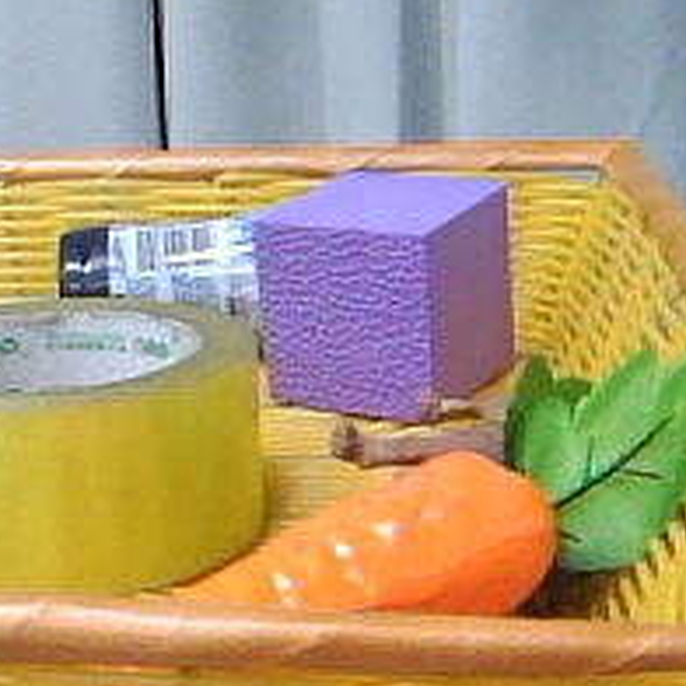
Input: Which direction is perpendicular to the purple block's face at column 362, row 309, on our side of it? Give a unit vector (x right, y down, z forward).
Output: [-0.50, 0.34, -0.80]
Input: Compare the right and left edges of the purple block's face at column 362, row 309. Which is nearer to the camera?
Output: right
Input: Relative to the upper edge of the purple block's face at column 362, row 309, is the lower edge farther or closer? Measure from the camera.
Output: farther
